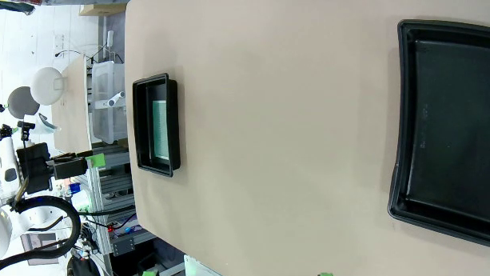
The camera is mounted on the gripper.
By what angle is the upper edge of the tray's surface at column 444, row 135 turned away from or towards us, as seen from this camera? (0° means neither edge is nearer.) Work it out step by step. Normal (right, down, forward): x=-0.66, y=0.08, z=-0.74
Result: towards us by 2 deg
